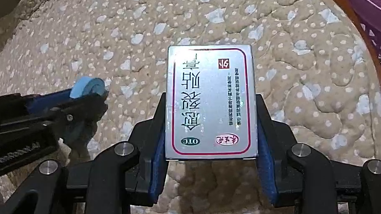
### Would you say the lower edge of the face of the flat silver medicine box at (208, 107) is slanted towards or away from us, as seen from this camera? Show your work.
Normal (right, down, forward): x=-0.08, y=-0.15, z=-0.99
Result: towards us

